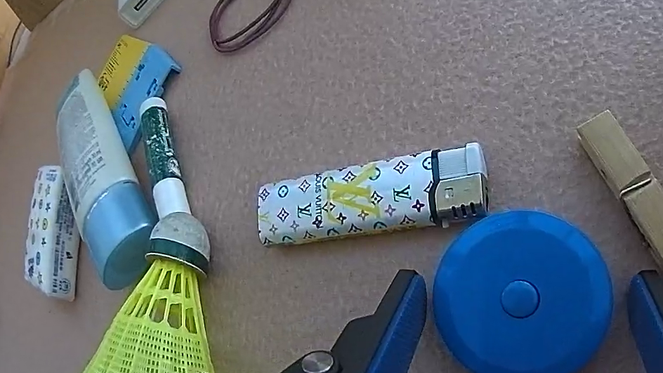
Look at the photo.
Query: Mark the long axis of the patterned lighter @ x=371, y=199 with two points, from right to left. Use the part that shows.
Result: x=488, y=177 and x=256, y=221
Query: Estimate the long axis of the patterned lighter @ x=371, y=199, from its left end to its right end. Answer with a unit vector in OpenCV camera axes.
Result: [0.87, -0.18, -0.46]
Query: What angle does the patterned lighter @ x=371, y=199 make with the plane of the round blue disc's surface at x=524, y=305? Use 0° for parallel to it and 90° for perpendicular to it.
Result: 0°
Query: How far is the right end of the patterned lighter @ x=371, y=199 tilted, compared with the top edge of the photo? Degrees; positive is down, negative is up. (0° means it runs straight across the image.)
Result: -11
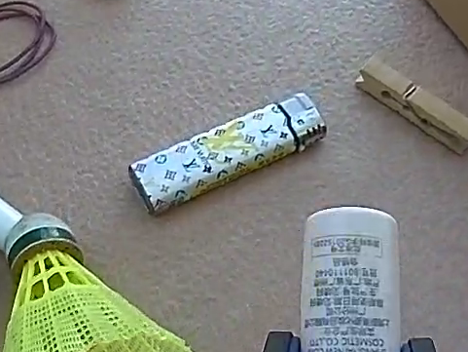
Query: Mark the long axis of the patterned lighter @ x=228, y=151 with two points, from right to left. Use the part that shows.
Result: x=319, y=110 and x=138, y=194
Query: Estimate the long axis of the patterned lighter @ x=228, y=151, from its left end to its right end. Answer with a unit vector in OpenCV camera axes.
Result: [0.85, -0.41, 0.32]
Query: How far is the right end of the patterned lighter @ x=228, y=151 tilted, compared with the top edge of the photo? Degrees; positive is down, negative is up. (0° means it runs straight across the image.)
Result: -25
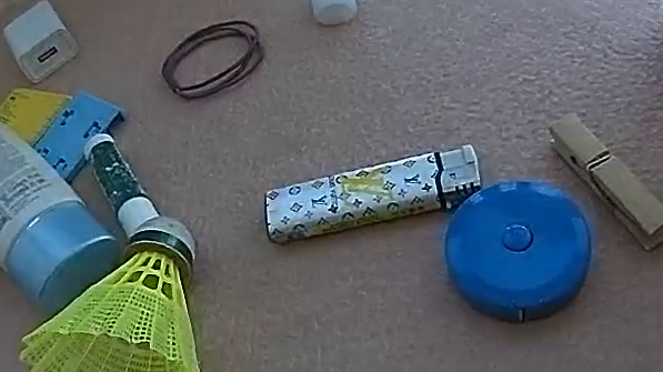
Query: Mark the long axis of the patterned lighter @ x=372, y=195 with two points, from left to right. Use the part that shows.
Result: x=264, y=219 and x=480, y=171
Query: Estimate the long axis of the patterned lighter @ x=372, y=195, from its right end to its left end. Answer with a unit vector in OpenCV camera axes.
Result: [-0.96, 0.22, 0.14]
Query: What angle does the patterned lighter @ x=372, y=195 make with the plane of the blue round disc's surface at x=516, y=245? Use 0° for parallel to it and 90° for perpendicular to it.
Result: 1°
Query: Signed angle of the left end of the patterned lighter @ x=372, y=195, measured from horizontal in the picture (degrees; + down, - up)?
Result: 13
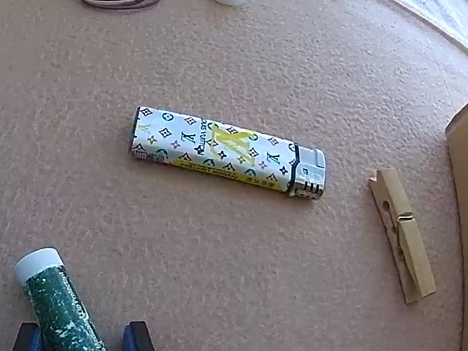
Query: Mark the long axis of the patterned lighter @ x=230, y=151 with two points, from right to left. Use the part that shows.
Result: x=325, y=184 and x=133, y=124
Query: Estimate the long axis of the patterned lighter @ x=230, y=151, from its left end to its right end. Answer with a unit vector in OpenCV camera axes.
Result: [0.94, 0.28, 0.19]
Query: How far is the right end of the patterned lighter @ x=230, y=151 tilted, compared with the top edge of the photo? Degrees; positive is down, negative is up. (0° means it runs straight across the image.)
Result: 17
